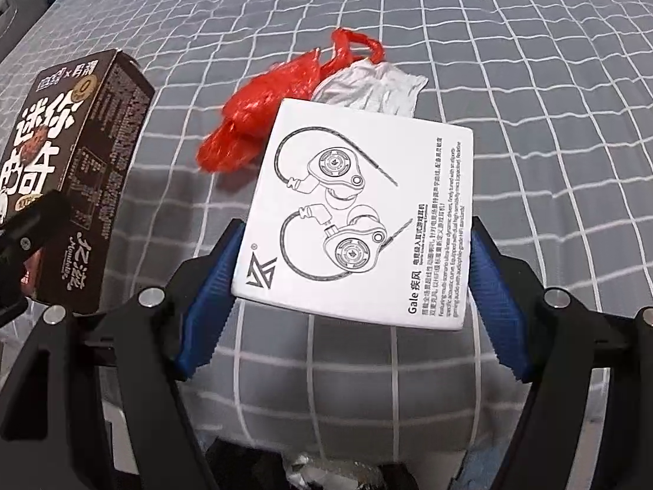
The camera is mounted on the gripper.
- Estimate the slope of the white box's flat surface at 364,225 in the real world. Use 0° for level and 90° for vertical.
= 17°.
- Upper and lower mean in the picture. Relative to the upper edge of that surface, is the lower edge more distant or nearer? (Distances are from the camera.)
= Nearer.
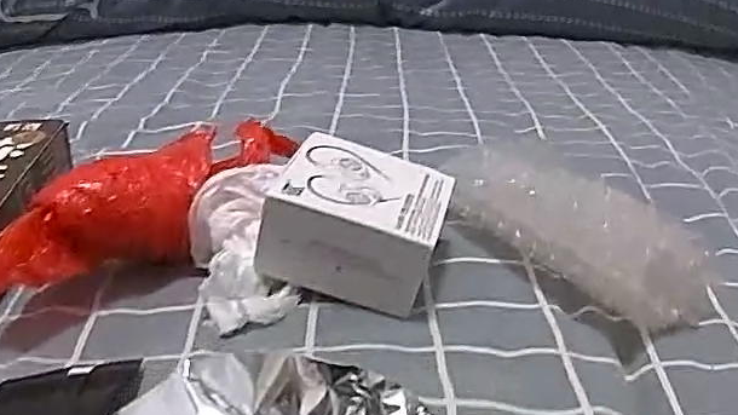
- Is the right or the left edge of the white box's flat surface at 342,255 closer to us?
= Right.
